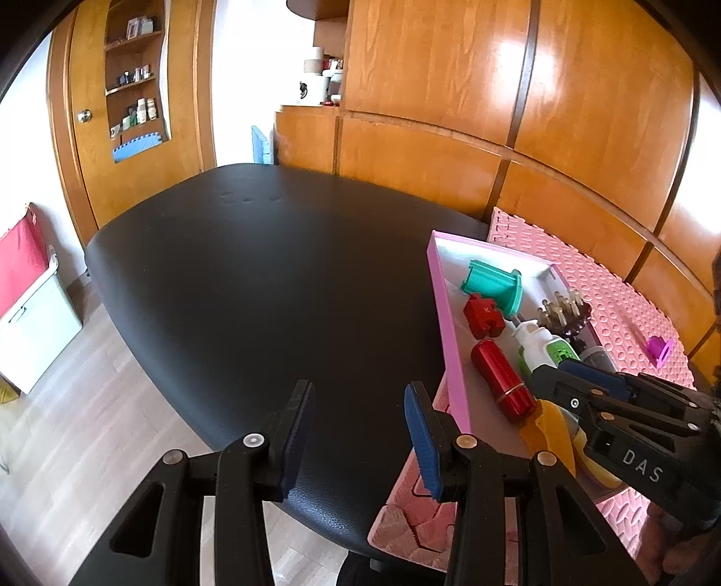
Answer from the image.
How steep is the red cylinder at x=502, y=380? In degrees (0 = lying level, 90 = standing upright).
1 degree
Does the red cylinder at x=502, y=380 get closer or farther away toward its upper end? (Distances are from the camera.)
Farther away
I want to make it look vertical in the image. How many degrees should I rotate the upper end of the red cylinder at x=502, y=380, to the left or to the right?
Turn it to the right by 33 degrees
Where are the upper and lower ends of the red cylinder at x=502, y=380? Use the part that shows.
x=477, y=343 and x=526, y=417
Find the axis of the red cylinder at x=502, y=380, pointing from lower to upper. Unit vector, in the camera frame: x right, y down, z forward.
(-0.33, -0.64, 0.69)
